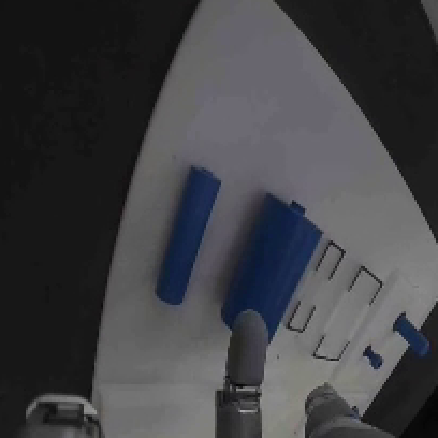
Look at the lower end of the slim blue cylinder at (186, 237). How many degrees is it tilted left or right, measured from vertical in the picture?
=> 17° left
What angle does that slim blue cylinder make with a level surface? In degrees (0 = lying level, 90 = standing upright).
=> 1°
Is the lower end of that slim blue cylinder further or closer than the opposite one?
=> further
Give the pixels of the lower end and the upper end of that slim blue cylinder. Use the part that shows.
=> (167, 303) and (208, 171)
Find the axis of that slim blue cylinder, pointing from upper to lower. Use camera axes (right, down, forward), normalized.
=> [-0.39, 0.91, 0.13]
